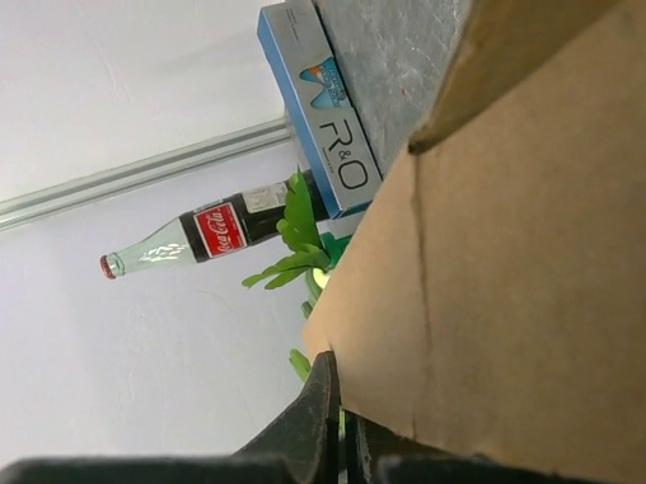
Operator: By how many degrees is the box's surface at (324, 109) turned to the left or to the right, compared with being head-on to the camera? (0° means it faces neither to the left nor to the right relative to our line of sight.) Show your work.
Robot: Normal (right, down, forward): x=0.26, y=-0.19, z=-0.95
Result: 17 degrees to the right
